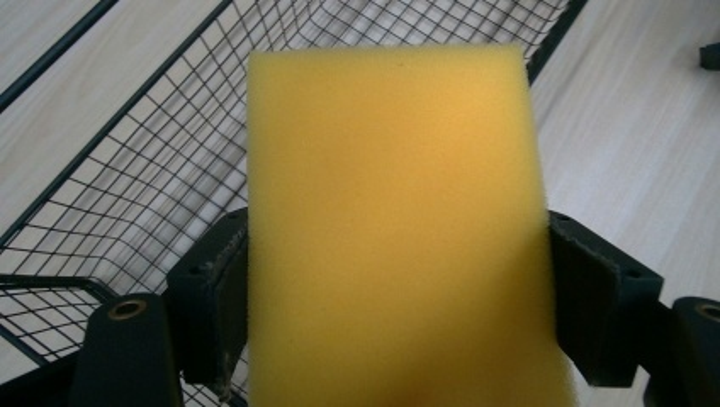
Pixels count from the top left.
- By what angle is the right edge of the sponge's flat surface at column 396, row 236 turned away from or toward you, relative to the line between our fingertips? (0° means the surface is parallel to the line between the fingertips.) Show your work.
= Normal (right, down, forward): x=0.05, y=-0.13, z=-0.99
Line between the fingertips: x=1.00, y=0.00, z=0.00
Result: 3° away
